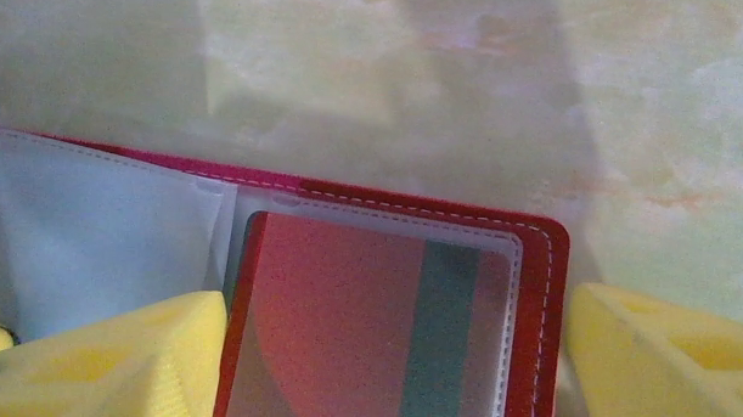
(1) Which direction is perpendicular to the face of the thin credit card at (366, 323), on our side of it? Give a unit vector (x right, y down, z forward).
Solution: [-0.13, -0.05, -0.99]
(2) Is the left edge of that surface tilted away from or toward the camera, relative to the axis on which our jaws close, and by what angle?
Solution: 4 deg away from the camera.
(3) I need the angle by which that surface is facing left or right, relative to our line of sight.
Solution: 8 deg left.
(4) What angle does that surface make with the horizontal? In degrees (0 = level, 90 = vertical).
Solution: 4 deg.
